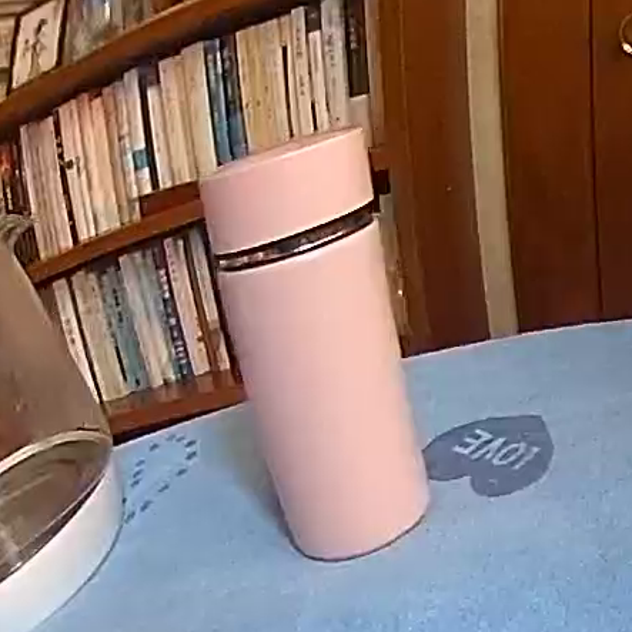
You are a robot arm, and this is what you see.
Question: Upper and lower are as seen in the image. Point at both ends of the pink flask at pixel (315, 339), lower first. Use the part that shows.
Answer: (366, 556) and (286, 120)

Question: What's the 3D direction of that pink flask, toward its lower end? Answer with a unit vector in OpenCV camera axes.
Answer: x=0.23, y=0.94, z=0.25

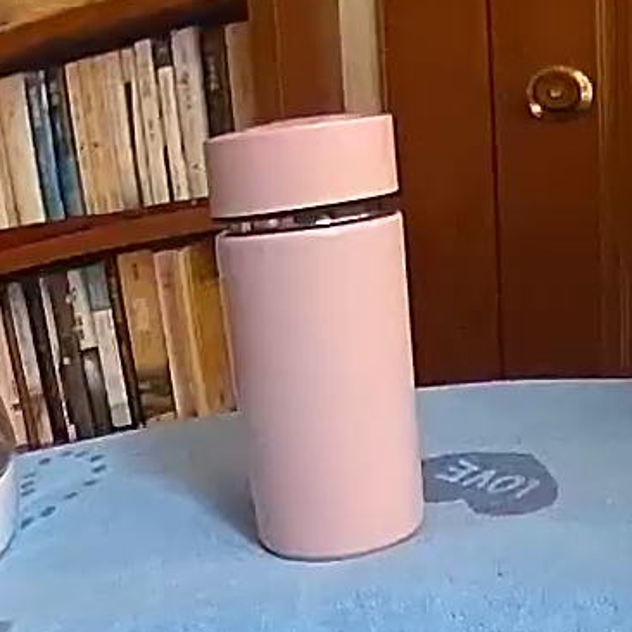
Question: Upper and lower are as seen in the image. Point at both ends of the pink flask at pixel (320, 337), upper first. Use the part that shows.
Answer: (299, 117) and (346, 560)

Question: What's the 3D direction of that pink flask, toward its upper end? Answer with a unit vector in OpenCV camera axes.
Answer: x=-0.12, y=-0.97, z=-0.19

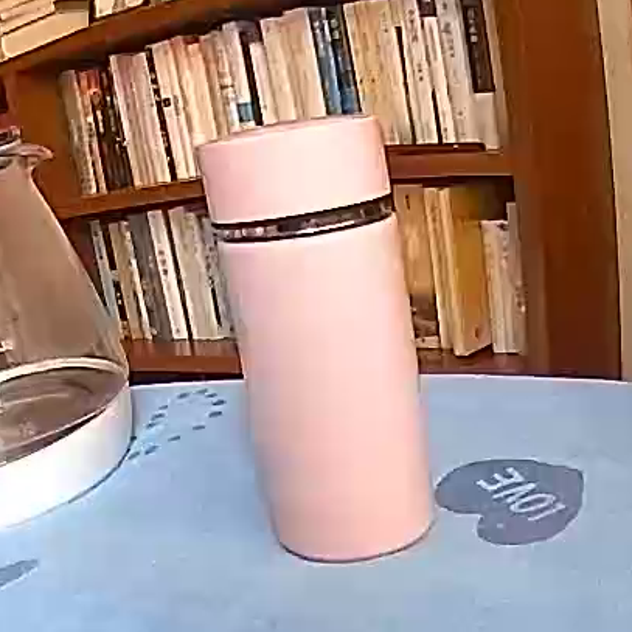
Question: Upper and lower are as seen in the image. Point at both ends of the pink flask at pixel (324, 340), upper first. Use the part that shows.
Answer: (295, 120) and (349, 563)

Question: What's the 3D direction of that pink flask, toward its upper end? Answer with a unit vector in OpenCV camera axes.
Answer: x=-0.11, y=-0.96, z=-0.24

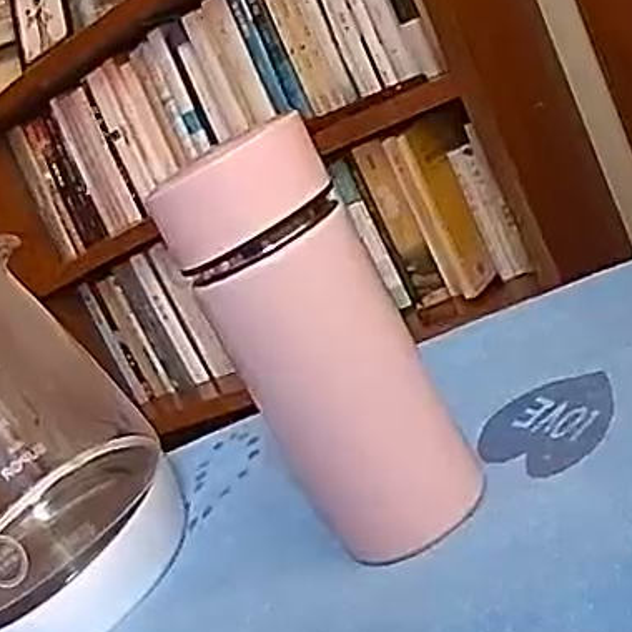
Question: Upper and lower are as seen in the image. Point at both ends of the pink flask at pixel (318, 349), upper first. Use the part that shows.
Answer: (220, 146) and (427, 546)

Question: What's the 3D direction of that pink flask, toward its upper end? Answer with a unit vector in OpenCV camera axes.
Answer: x=-0.45, y=-0.86, z=-0.25

